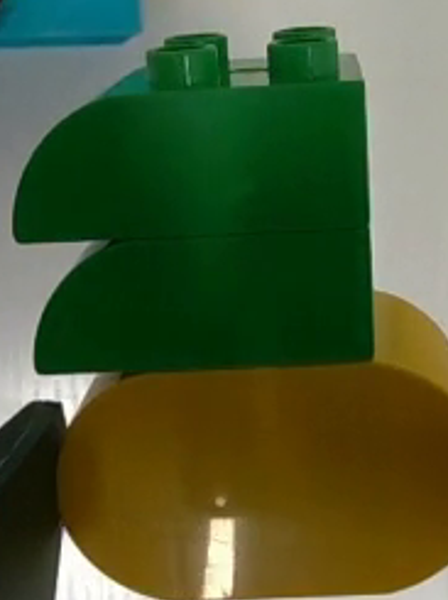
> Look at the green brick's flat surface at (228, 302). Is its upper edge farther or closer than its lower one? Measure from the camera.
closer
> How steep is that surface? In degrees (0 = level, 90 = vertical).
20°
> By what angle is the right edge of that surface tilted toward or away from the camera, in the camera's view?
5° toward the camera
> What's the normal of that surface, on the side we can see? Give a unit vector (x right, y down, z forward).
x=-0.08, y=0.33, z=-0.94
